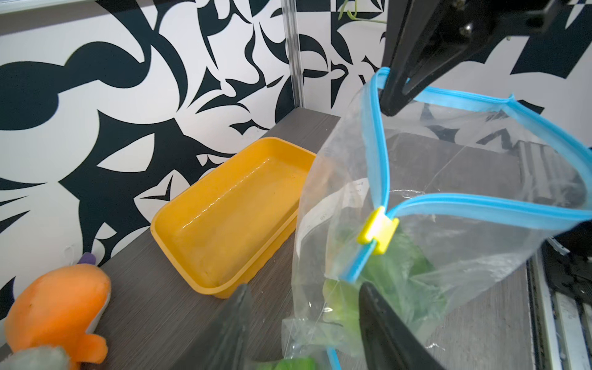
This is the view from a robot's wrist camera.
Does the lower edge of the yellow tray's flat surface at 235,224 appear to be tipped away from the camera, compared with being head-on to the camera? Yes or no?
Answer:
no
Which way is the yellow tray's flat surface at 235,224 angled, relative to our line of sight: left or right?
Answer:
left
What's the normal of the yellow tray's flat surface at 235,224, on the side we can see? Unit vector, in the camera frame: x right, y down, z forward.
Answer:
[-0.08, -0.69, -0.72]
